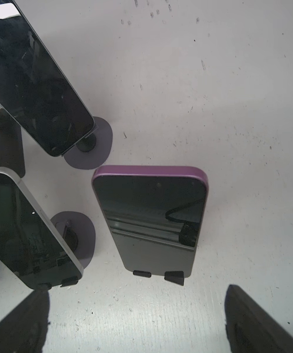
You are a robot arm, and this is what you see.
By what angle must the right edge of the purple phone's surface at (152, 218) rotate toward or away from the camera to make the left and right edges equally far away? turn it 8° away from the camera
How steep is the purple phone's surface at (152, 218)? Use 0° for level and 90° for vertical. 57°
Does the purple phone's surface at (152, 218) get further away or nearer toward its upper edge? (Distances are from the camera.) nearer
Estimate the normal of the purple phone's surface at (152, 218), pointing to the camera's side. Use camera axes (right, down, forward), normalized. x=-0.09, y=0.70, z=-0.71
